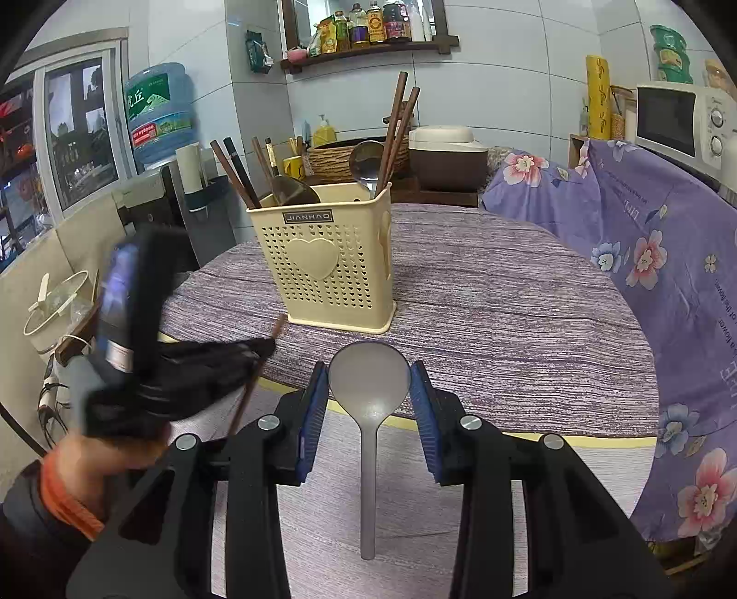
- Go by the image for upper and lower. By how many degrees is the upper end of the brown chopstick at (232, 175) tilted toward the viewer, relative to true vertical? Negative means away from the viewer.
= -8
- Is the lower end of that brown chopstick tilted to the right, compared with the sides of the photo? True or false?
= True
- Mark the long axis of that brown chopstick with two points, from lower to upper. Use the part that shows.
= (253, 210) and (212, 140)
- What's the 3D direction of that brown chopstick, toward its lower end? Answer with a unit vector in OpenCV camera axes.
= x=0.41, y=0.73, z=0.54
